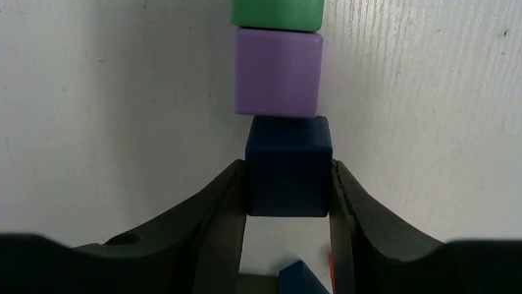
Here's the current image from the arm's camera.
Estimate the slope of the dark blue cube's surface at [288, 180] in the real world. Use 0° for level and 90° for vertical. 1°
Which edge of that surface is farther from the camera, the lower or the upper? Lower
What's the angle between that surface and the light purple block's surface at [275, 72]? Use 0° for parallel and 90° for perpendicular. 2°
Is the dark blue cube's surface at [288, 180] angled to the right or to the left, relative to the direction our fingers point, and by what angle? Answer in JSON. {"direction": "right", "degrees": 3}
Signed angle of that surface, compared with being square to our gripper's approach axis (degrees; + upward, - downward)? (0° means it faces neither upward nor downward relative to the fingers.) 27
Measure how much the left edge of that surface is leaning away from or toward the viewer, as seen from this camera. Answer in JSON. {"direction": "none", "degrees": 0}
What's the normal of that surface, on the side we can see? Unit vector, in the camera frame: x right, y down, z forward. [-0.07, 0.45, -0.89]
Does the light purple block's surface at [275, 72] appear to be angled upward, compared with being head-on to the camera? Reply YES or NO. NO
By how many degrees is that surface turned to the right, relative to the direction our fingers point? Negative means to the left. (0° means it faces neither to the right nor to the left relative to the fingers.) 4
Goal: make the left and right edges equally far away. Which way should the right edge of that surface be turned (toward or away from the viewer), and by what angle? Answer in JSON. {"turn": "away", "degrees": 1}
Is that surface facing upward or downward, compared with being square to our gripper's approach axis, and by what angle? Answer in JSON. {"direction": "up", "degrees": 29}
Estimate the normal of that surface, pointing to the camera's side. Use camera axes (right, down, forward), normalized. [-0.05, 0.43, -0.90]
